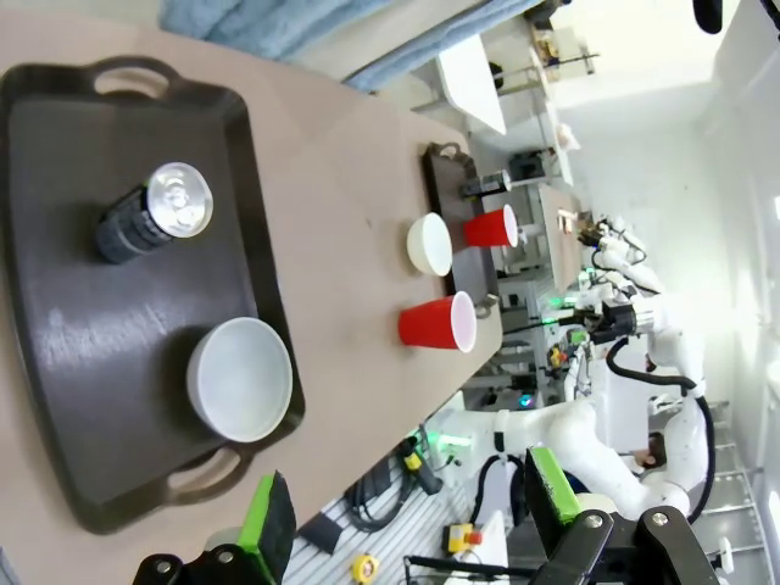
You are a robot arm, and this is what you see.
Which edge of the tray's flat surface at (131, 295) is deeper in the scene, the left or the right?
right
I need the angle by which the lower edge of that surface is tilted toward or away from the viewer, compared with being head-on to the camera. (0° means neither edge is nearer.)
toward by 8°
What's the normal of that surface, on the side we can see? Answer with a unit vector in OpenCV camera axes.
x=0.85, y=-0.12, z=-0.51
